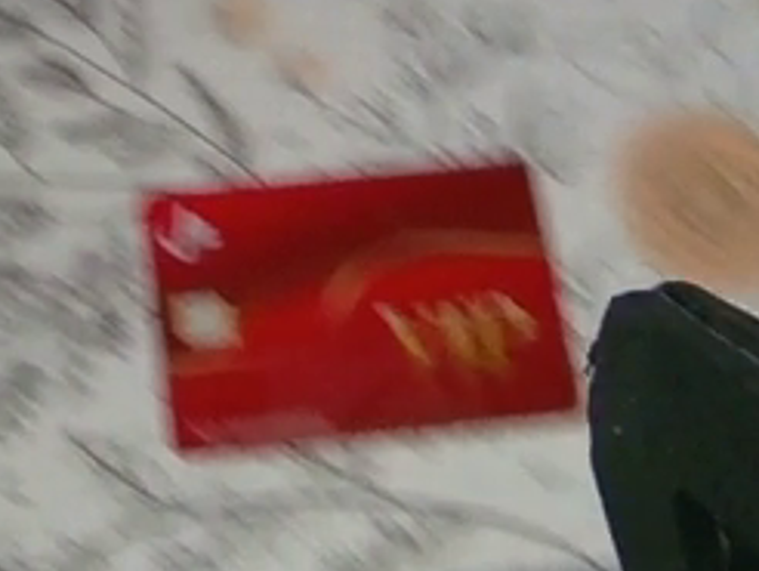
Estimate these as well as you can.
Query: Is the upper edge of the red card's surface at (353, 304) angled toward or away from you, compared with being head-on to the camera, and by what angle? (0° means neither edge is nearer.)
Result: 3° away from me
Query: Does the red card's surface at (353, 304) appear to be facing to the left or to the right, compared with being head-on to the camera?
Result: to the right
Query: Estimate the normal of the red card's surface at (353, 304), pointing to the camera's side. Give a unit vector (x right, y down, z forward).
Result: [0.24, -0.06, -0.97]
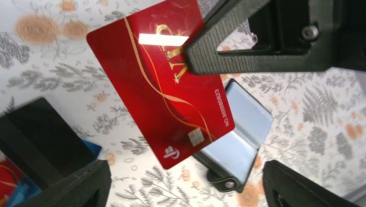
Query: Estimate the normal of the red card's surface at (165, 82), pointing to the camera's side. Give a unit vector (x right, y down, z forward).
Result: [0.33, 0.25, -0.91]
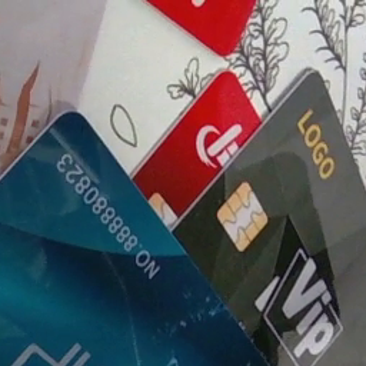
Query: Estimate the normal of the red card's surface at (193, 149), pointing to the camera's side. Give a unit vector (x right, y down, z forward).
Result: [0.62, 0.20, -0.76]
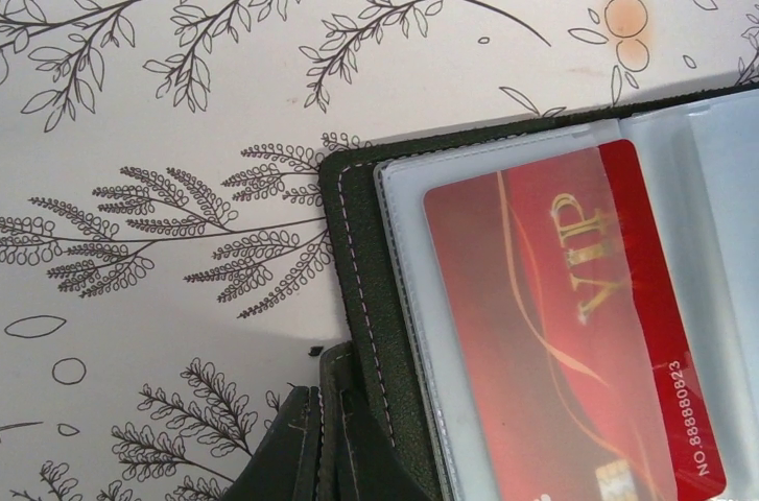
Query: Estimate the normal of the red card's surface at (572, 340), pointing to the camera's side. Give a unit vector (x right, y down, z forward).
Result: [0.26, -0.03, -0.97]
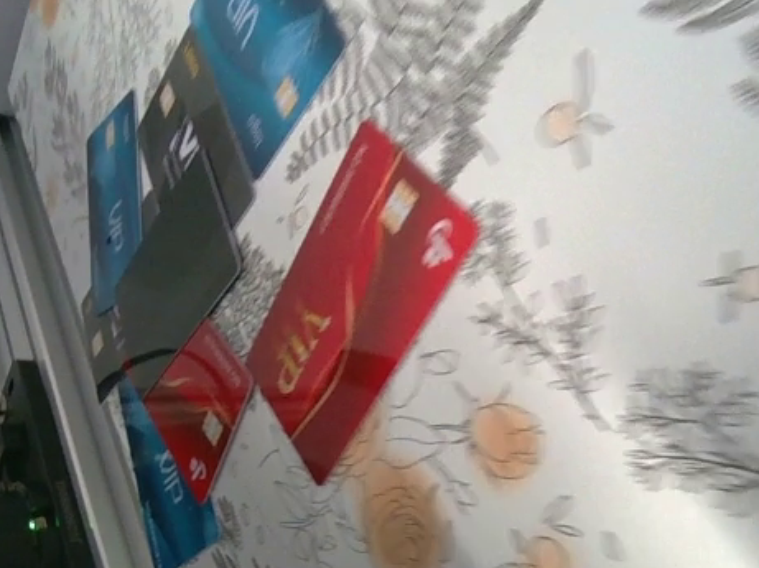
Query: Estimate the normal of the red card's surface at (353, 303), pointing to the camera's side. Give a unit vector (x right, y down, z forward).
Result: [-0.74, -0.10, -0.67]
